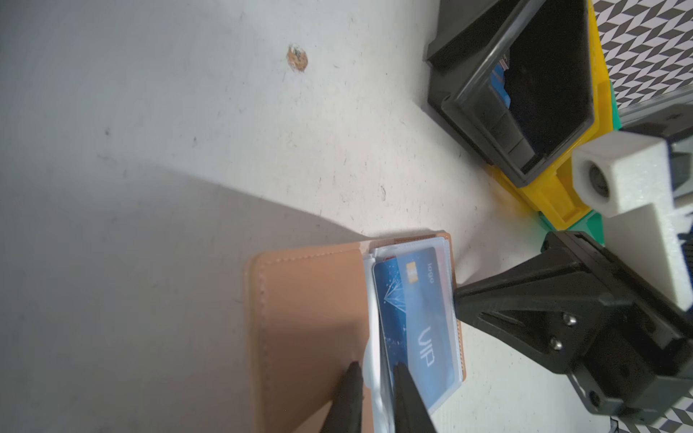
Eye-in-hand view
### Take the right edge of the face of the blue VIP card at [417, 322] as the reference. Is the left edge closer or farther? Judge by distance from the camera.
closer

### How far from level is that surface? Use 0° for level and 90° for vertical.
3°

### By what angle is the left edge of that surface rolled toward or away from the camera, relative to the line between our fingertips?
toward the camera by 40°

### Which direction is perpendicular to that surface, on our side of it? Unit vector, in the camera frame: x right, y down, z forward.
(0.59, -0.09, -0.80)

